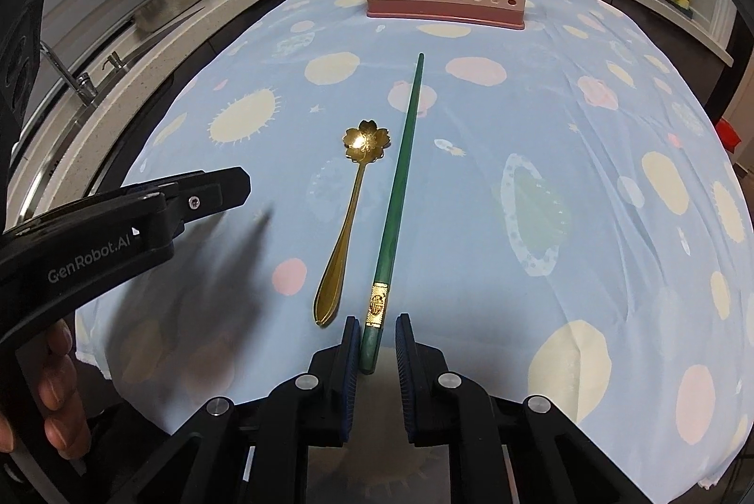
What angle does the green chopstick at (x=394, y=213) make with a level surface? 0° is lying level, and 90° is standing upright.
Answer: 1 deg
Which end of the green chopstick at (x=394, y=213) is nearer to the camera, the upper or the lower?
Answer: the lower end
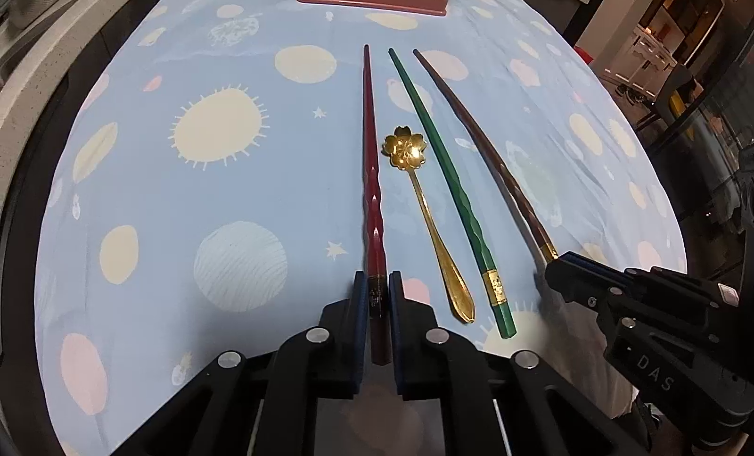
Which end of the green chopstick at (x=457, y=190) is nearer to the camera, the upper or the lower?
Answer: the lower end
